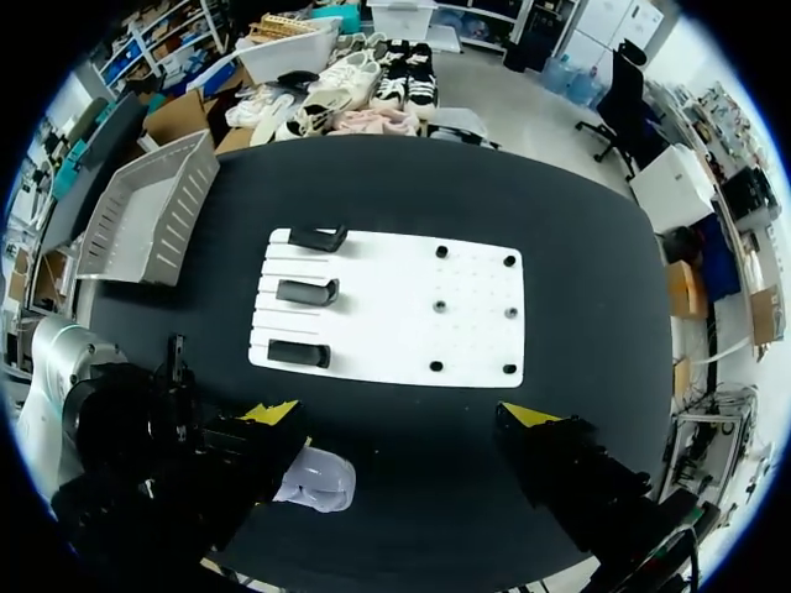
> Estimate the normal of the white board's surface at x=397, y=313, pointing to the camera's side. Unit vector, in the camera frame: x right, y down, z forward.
[0.02, -0.23, -0.97]
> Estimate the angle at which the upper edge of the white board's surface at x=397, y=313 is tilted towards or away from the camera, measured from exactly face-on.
10° away.
